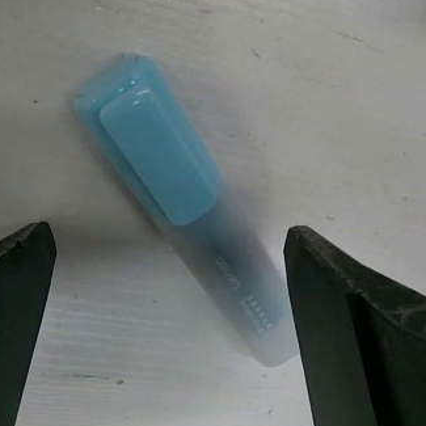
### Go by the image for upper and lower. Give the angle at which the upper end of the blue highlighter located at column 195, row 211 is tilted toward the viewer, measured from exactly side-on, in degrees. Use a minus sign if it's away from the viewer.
42

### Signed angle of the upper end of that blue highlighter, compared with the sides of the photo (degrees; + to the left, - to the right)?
33

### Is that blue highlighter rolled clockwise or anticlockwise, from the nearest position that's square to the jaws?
Anticlockwise.

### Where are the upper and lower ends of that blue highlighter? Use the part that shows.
column 104, row 70 and column 290, row 358

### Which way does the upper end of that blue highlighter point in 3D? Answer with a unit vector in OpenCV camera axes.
(-0.41, -0.67, -0.62)

